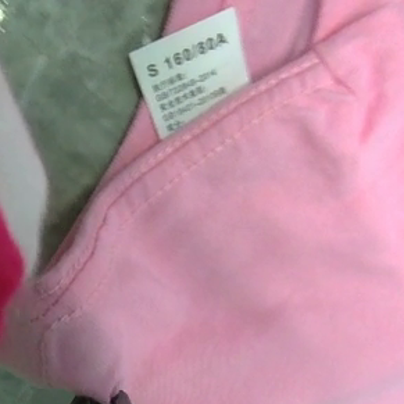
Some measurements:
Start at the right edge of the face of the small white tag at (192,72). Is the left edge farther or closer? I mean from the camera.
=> closer
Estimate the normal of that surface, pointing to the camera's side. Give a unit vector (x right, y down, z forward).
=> (0.41, 0.26, -0.87)
